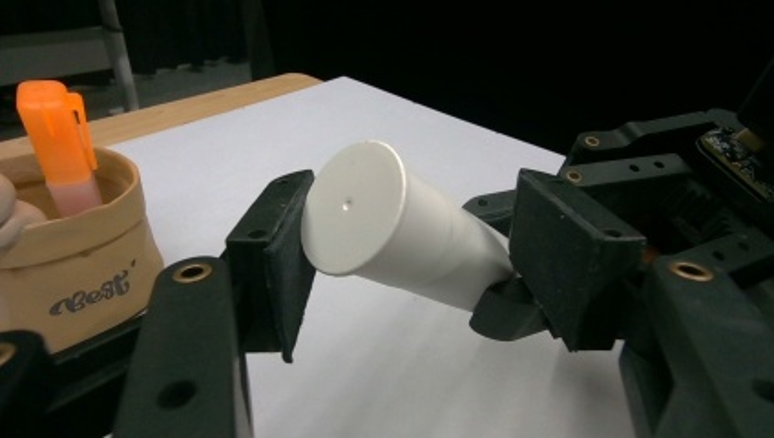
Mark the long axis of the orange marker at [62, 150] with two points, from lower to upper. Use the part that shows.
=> [80, 214] and [43, 81]
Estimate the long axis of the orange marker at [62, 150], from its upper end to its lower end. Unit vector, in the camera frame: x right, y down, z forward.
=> (-0.20, 0.82, 0.54)
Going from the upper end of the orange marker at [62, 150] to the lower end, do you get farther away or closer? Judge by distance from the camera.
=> farther away
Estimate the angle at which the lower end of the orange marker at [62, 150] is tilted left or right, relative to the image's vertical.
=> right by 16°
